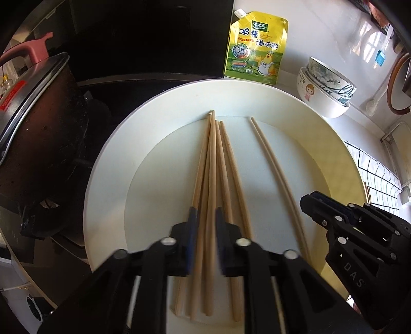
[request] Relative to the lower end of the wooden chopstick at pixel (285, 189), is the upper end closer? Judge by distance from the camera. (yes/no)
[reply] no
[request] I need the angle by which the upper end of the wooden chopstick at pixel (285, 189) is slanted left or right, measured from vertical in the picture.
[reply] left by 21°
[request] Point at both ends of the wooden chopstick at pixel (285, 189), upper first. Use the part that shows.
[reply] (251, 117) and (308, 264)
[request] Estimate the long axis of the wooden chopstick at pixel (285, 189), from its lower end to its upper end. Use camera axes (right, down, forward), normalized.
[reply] [-0.25, -0.87, 0.41]
